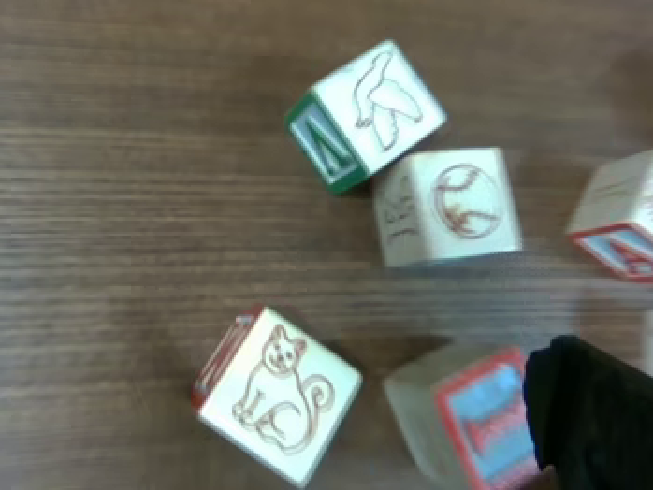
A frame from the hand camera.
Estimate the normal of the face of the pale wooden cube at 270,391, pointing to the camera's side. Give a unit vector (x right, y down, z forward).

(0.29, -0.06, -0.96)

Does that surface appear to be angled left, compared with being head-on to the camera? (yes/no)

No.

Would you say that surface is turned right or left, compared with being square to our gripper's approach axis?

Right.

